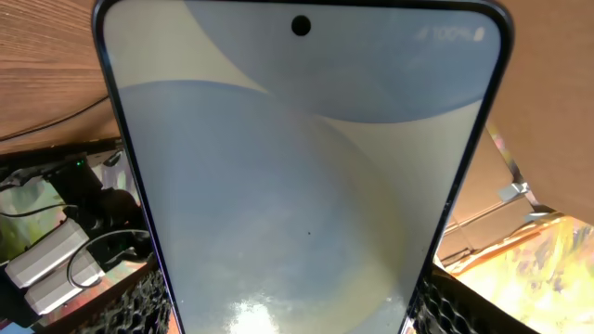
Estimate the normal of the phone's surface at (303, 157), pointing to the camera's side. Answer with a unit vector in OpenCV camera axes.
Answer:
(-0.04, 0.47, -0.88)
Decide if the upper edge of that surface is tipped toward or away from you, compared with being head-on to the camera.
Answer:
Toward
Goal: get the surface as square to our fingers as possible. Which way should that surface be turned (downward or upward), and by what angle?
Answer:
Turn it 2 deg up
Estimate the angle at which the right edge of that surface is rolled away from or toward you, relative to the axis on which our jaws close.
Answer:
2 deg toward
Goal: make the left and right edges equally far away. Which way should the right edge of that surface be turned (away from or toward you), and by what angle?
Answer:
Turn it 1 deg away from me
